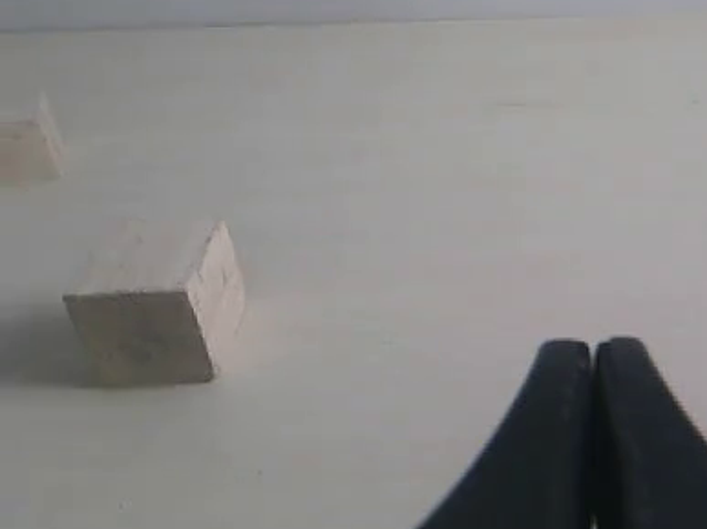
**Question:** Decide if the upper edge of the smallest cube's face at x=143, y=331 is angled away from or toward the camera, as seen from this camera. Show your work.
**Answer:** Normal (right, down, forward): [-0.14, 0.60, -0.79]
Result: Toward

